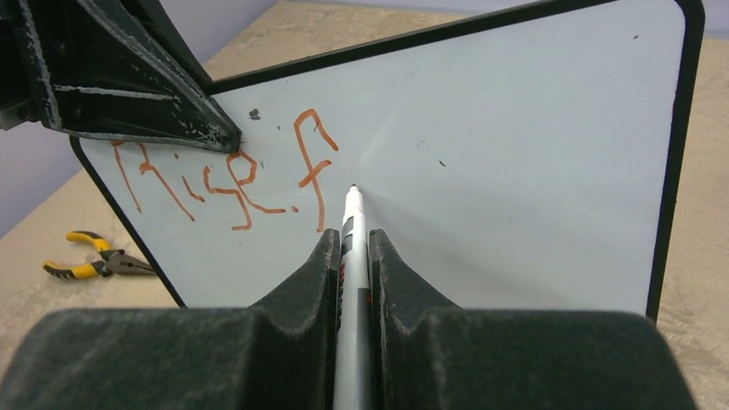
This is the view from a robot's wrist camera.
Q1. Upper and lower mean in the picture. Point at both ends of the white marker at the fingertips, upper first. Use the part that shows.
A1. (354, 185) and (351, 409)

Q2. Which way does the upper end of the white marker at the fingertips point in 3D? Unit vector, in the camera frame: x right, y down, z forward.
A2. (-0.02, -0.38, 0.92)

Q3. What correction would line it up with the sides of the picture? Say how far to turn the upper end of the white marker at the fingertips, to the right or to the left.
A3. Turn it left by 1°

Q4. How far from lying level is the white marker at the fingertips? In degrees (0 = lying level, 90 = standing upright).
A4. 29°

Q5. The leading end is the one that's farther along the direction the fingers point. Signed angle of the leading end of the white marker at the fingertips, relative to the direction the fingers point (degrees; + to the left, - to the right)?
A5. 0

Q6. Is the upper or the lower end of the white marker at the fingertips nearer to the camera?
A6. Lower

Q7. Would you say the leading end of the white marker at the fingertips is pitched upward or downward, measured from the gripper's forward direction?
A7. Down

